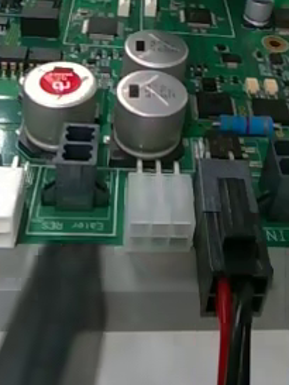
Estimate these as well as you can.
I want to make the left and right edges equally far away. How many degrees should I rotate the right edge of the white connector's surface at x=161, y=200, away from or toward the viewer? turn it toward the viewer by 6°
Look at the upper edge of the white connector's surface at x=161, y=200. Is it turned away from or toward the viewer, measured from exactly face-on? away
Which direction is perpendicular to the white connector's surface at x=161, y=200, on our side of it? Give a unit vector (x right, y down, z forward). [0.06, -0.66, -0.75]
